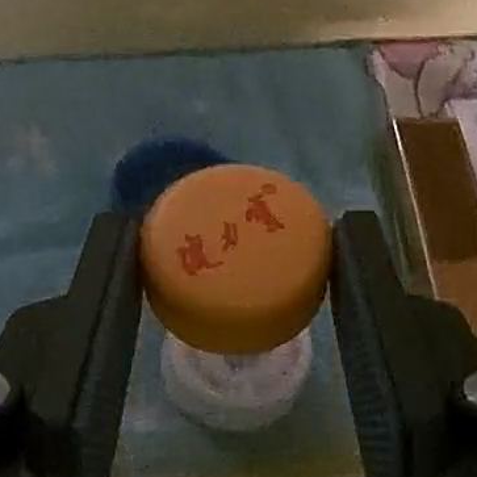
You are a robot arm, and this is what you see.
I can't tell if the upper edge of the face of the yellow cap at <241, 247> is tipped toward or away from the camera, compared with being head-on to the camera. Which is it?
Away
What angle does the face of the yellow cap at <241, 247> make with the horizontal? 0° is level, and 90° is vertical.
9 degrees
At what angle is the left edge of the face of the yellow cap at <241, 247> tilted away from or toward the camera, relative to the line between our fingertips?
2 degrees away
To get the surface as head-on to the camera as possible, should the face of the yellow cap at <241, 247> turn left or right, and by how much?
Turn it 1 degree right
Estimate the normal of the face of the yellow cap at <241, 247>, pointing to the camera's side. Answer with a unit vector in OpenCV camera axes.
(-0.02, -0.51, -0.86)
